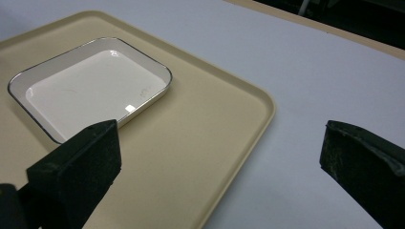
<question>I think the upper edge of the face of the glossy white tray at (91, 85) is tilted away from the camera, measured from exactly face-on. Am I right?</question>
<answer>Yes.</answer>
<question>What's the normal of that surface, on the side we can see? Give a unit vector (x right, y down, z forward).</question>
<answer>x=0.06, y=-0.62, z=-0.78</answer>
